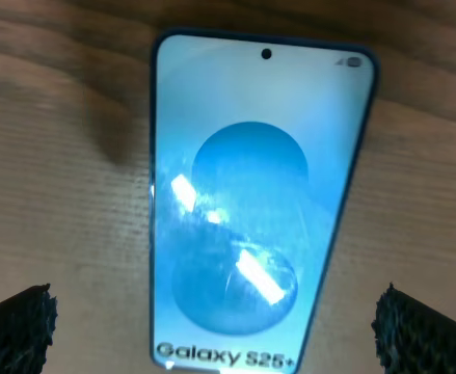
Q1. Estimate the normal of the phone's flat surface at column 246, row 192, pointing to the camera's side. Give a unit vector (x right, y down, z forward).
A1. x=-0.01, y=0.42, z=-0.91

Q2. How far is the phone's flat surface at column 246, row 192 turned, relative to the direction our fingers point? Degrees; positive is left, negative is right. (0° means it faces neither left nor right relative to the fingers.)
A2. 2

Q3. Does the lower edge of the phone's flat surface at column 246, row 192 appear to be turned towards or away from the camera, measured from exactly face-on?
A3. away from the camera

